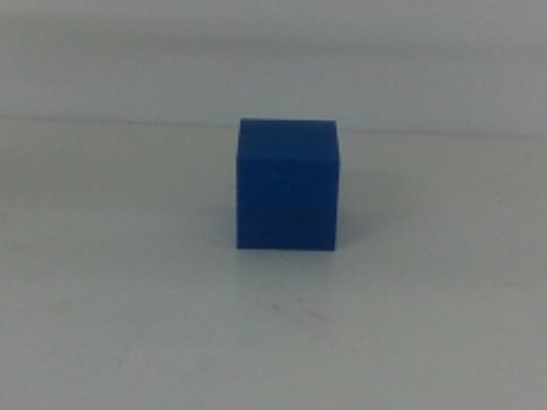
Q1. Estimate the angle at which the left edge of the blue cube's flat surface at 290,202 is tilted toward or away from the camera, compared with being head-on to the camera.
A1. away by 1 degree

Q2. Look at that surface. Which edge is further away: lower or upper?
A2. lower

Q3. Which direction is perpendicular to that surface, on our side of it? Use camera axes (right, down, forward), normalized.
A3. (-0.03, 0.54, -0.84)

